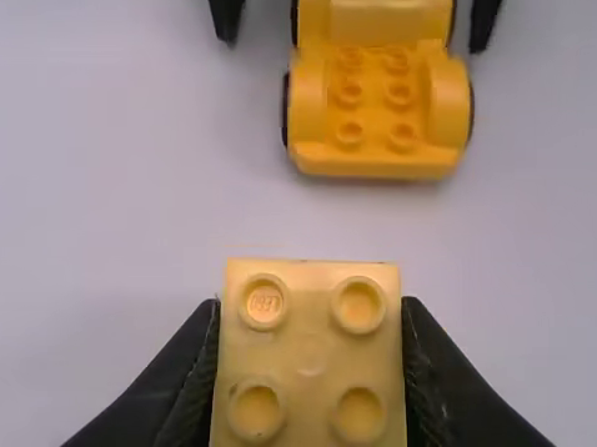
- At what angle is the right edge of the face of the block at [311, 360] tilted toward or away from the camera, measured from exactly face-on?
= 0°
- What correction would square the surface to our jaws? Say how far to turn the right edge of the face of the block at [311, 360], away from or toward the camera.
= Turn it away from the camera by 2°
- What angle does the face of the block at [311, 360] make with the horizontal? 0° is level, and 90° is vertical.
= 10°
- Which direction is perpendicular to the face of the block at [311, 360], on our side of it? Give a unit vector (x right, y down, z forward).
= x=-0.03, y=-0.25, z=-0.97
